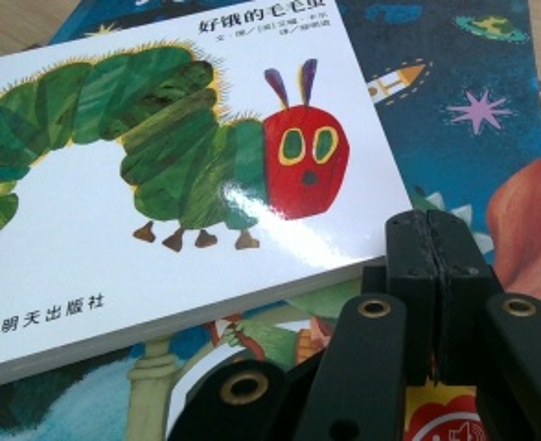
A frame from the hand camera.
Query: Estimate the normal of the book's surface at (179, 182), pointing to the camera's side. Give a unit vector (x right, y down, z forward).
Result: (-0.28, -0.47, -0.84)
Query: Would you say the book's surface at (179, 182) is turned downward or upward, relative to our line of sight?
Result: up
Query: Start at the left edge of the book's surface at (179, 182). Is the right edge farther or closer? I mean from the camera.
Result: closer
